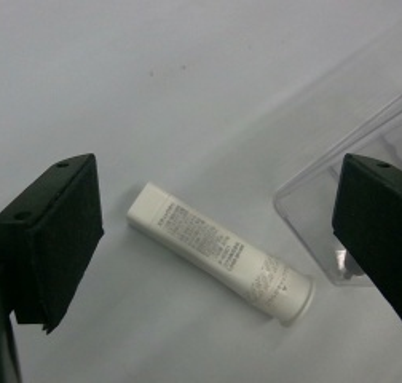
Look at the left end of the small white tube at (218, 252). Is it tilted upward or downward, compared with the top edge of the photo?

Up.

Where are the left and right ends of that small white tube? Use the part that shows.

(137, 198) and (305, 310)

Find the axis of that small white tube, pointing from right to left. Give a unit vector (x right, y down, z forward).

[-0.83, -0.55, 0.03]

